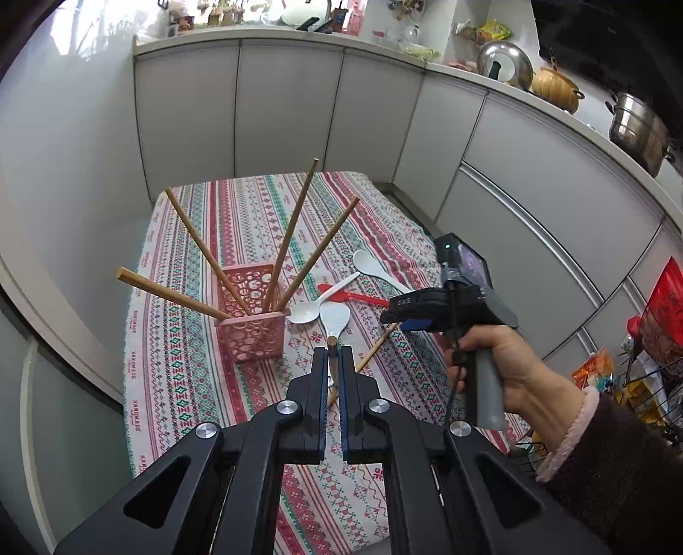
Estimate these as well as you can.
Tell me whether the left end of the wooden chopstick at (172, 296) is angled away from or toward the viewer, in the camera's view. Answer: Toward the viewer
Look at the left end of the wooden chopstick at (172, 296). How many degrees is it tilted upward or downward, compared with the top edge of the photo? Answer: Upward by 22 deg
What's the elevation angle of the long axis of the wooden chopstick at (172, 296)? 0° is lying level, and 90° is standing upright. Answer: 58 deg
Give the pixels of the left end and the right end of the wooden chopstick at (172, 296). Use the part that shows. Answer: (116, 271) and (230, 318)
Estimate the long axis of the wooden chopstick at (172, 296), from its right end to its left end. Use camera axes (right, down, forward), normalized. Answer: x=-0.12, y=-0.32, z=-0.94
